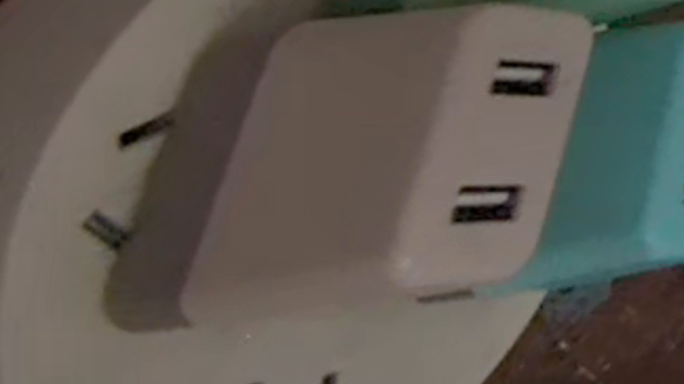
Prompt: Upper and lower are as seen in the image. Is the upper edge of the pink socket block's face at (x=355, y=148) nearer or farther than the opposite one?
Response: farther

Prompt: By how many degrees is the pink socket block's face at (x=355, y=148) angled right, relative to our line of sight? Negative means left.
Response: -44

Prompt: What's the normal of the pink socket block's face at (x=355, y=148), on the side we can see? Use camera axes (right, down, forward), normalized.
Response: [-0.69, -0.16, -0.71]

